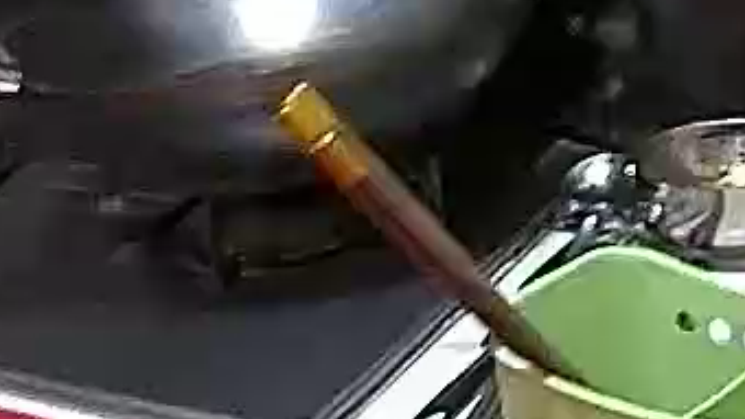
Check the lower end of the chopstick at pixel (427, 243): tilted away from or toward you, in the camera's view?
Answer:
away
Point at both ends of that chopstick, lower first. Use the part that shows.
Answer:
(574, 390) and (284, 94)
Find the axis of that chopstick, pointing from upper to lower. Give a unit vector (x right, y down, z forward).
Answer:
(0.66, 0.66, 0.36)
